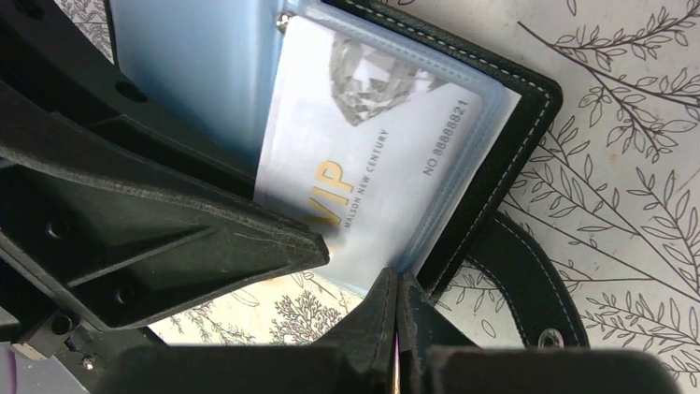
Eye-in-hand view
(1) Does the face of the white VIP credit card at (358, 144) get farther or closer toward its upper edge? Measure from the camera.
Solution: Closer
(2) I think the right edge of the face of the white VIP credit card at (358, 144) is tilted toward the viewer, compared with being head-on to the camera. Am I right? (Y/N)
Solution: Y
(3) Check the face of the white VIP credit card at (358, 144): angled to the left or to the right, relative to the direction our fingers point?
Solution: To the left
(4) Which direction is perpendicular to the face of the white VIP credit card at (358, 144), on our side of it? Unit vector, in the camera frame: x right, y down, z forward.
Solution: (-0.25, 0.40, -0.88)
